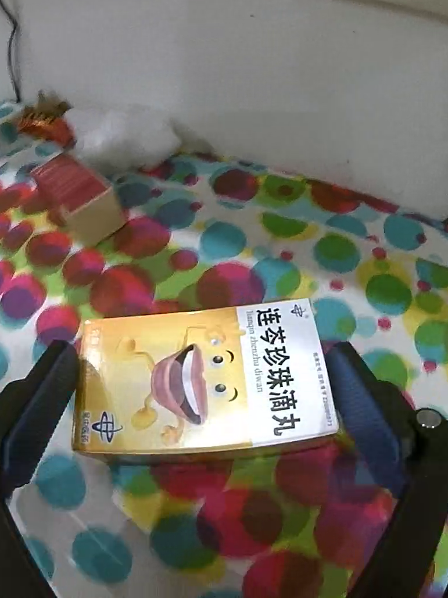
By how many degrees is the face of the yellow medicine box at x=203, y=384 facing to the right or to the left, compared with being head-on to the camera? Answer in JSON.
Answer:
{"direction": "left", "degrees": 9}
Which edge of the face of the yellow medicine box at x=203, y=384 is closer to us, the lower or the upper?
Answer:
The lower edge.
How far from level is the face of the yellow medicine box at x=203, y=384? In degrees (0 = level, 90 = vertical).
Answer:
5 degrees.
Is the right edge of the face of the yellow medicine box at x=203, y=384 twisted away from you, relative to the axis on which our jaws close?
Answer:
No.
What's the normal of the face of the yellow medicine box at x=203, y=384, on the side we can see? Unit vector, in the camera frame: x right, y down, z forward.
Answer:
[-0.10, -0.48, -0.87]
